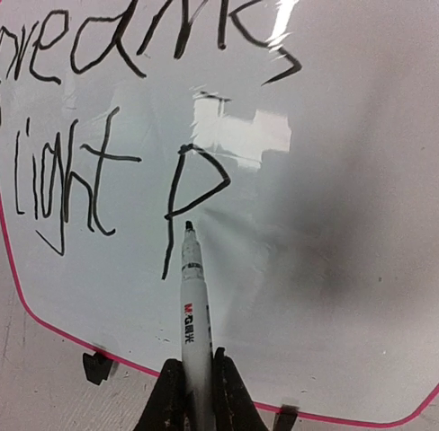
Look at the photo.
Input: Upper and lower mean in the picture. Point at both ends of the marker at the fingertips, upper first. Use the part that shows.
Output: 191,221 and 201,430
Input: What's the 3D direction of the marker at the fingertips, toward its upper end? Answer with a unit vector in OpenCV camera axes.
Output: x=-0.10, y=-0.64, z=0.76
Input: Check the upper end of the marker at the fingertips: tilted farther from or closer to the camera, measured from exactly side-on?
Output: Farther.
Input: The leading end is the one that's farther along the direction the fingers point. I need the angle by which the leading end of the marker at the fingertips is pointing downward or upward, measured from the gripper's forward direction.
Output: 13 degrees up.
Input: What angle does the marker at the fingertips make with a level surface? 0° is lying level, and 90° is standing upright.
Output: 18 degrees.
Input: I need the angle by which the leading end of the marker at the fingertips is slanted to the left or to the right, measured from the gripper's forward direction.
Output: 2 degrees left.
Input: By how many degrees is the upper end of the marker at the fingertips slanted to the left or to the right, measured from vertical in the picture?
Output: 3 degrees left.
